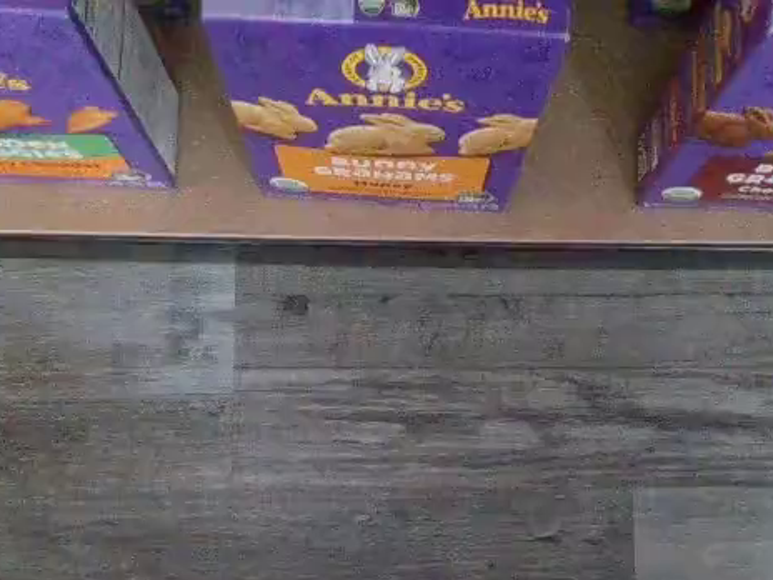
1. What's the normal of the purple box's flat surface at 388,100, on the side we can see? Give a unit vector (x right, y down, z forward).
[-0.05, 0.97, -0.25]
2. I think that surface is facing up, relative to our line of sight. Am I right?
No.
